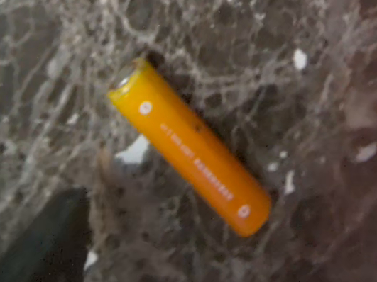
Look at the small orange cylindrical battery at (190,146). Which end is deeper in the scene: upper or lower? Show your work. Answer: Ends: lower (263,226); upper (123,71)
Axis, upper to lower (right, down, forward): [0.67, 0.65, 0.36]
Result: Lower.
